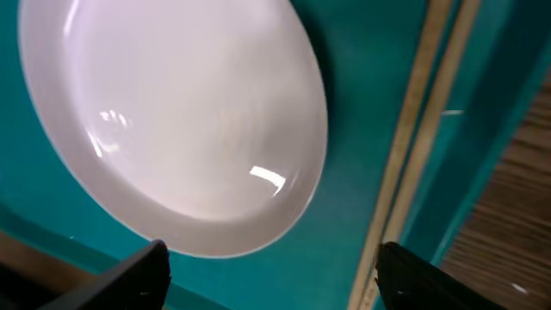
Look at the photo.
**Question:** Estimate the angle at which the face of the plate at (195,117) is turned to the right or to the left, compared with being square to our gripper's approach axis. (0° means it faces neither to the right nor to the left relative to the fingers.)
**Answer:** left by 19°

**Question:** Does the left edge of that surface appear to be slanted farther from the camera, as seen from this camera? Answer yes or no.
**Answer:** yes

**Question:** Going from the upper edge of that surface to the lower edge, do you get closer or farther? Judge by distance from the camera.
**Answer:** farther

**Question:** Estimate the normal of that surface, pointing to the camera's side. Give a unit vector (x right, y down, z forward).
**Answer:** x=-0.32, y=0.39, z=-0.87

